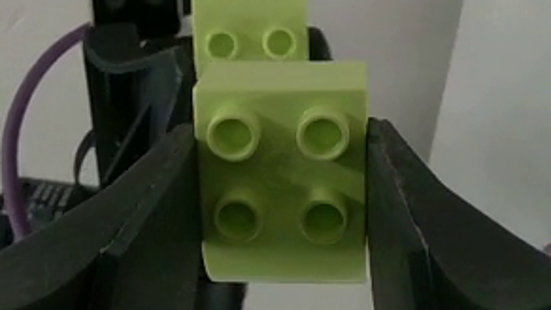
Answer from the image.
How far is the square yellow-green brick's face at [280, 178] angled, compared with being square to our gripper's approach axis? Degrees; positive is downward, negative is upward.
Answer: -42
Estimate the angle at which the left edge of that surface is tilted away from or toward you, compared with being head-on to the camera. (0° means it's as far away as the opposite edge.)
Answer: Away by 7 degrees.
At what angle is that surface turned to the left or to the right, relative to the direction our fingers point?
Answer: Left by 5 degrees.
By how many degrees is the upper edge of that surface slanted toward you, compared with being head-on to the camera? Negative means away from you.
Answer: 18
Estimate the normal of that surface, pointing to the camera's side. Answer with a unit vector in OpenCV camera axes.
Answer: [-0.12, 0.28, -0.95]
